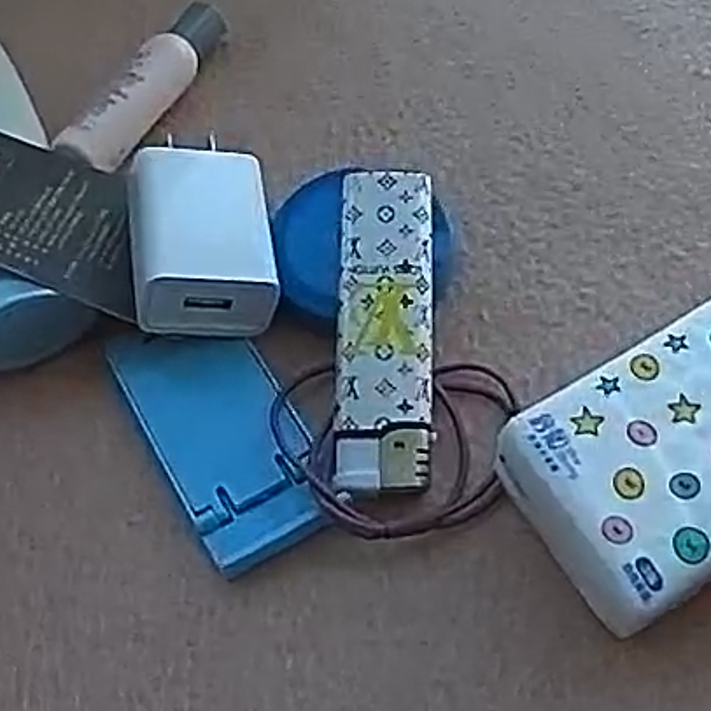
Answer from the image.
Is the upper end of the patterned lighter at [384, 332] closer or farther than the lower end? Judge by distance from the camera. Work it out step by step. Ends: upper [391, 171]; lower [377, 493]
Axis, lower to upper (right, down, forward): (0.05, -0.97, 0.23)
Result: Farther.
